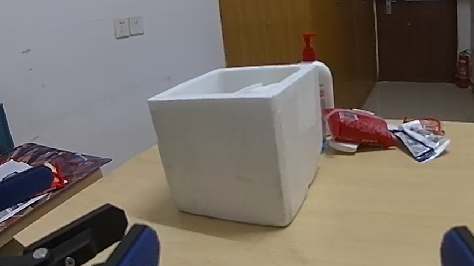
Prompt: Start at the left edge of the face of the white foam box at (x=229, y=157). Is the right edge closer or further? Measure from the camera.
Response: closer

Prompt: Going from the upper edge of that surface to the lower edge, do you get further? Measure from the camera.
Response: yep

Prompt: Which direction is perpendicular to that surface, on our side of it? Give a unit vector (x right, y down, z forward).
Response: [-0.45, 0.36, -0.82]

